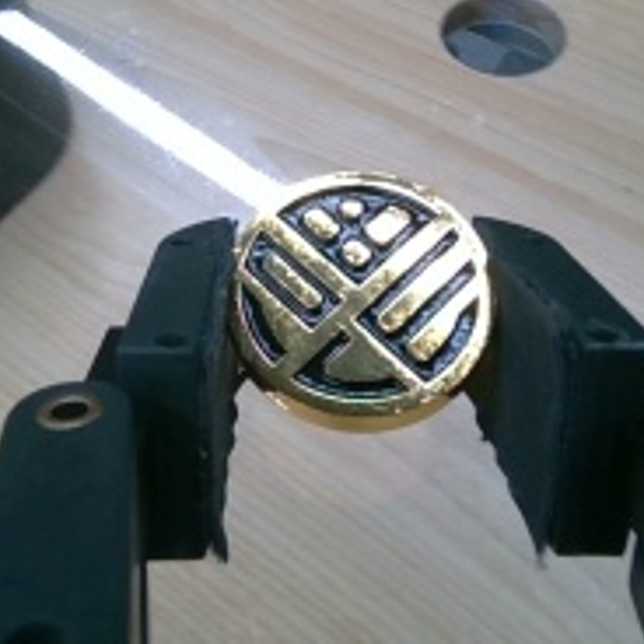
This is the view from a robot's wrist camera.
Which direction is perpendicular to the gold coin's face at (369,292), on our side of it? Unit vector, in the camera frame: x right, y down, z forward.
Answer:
x=-0.05, y=-0.34, z=-0.94
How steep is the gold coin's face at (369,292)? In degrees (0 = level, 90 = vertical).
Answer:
7°
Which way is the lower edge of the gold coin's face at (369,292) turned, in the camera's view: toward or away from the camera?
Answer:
toward
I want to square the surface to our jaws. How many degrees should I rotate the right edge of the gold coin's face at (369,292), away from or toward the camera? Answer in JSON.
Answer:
{"turn": "away", "degrees": 6}
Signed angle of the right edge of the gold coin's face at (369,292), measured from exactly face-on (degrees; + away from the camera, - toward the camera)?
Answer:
0
